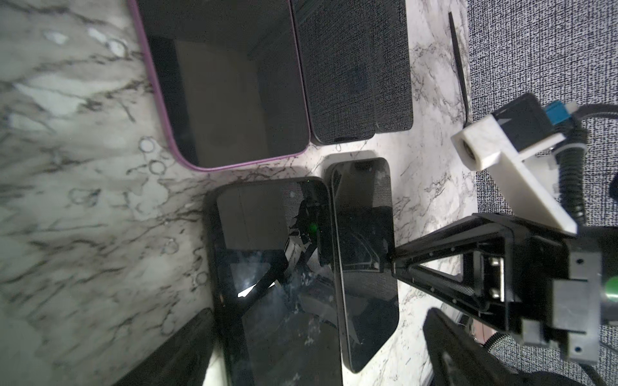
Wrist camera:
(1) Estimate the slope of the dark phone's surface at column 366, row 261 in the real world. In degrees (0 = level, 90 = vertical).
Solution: 1°
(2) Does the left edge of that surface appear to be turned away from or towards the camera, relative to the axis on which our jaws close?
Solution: towards
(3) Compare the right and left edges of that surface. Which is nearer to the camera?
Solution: left
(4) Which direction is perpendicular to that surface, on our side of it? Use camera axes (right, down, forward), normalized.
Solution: (0.64, 0.00, -0.77)
